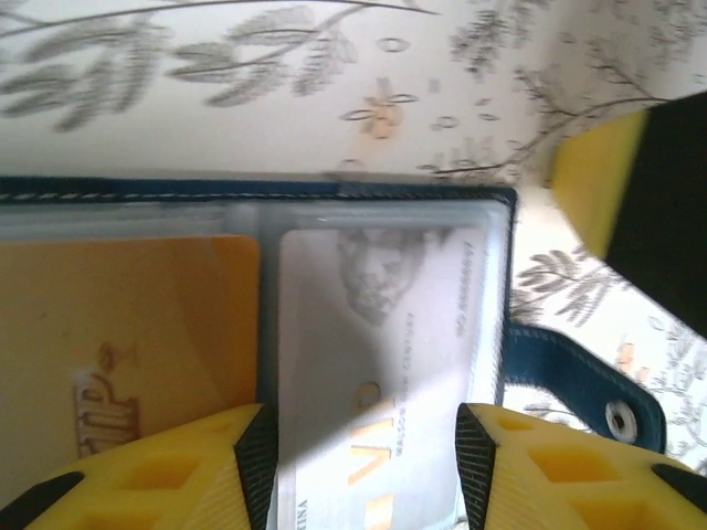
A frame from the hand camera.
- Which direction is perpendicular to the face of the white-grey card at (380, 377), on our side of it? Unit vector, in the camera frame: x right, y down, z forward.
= x=0.48, y=0.18, z=-0.86
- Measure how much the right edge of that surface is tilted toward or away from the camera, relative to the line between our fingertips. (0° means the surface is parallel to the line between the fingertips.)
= away by 30°
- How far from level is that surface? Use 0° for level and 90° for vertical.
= 1°
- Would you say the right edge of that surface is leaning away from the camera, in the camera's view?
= yes
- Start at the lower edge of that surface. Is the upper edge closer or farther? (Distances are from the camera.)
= closer
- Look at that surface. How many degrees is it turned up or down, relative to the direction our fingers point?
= up by 14°
